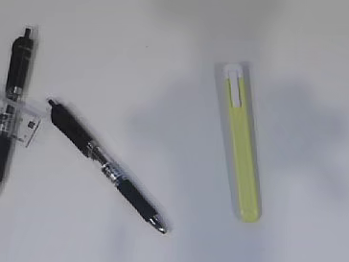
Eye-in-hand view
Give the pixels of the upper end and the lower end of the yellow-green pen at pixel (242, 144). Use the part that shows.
(233, 63) and (251, 222)
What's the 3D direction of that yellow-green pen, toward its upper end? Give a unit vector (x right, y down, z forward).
[-0.10, -0.98, 0.18]
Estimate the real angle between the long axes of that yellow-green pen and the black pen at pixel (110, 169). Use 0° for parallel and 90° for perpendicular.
37°
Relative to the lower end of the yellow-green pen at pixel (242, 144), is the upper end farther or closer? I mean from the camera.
farther
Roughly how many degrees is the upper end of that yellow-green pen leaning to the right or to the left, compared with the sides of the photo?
left by 7°
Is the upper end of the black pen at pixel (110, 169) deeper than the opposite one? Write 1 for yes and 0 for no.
1
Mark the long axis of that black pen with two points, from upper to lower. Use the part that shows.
(47, 101) and (166, 231)
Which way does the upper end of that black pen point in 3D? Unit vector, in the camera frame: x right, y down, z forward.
[-0.64, -0.69, 0.32]
